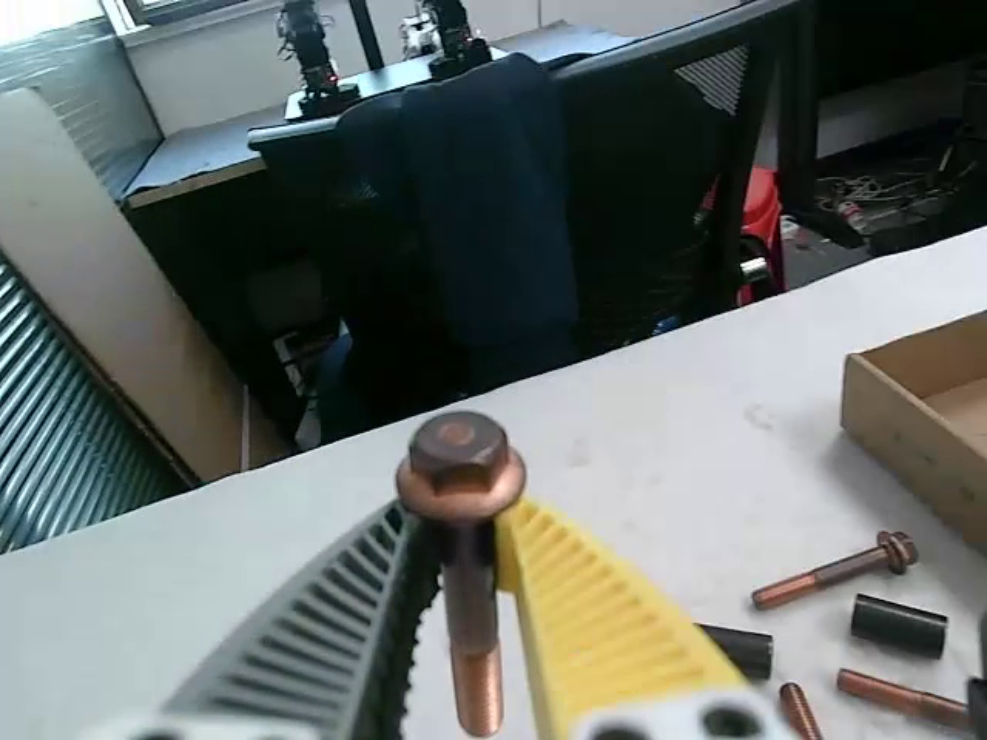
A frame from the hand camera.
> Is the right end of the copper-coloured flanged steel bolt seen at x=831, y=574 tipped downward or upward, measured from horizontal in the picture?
up
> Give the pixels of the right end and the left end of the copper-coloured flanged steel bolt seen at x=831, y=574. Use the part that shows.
x=914, y=544 and x=753, y=602
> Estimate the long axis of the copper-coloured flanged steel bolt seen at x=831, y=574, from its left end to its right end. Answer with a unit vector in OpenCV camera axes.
(0.94, -0.34, -0.01)
